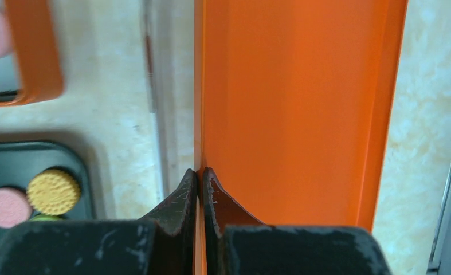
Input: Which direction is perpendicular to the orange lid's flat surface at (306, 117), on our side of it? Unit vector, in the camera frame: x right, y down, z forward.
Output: x=0.39, y=0.11, z=-0.91
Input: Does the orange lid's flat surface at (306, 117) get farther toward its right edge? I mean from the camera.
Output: yes
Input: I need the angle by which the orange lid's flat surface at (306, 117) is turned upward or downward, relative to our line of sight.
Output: downward by 3 degrees
